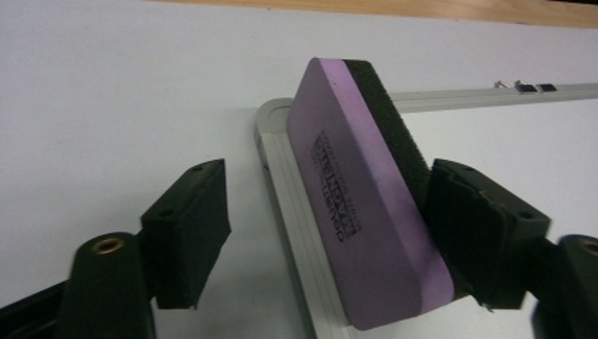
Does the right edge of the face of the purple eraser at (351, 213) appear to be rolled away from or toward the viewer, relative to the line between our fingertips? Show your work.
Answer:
Normal (right, down, forward): [-0.91, 0.09, -0.41]
Line between the fingertips: [1.00, 0.01, 0.00]
Result: Toward
